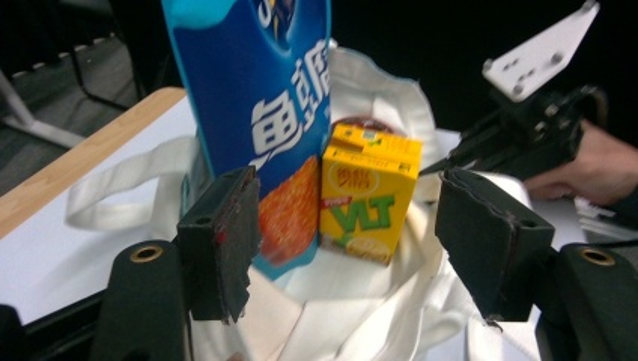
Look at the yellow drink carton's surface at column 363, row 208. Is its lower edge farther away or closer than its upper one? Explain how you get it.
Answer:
Normal (right, down, forward): [-0.29, 0.64, -0.71]
Result: Farther away
